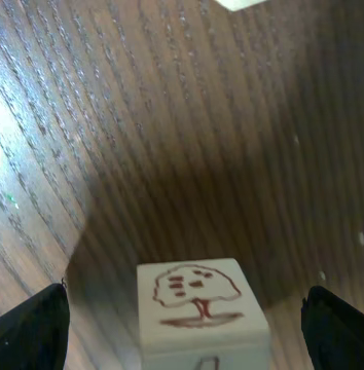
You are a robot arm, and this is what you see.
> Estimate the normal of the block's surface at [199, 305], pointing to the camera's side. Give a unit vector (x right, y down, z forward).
[-0.01, -0.96, -0.29]
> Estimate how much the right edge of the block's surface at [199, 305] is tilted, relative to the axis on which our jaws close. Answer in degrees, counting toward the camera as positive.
1
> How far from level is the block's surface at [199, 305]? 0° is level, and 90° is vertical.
84 degrees.
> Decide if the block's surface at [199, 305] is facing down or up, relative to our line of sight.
Up.
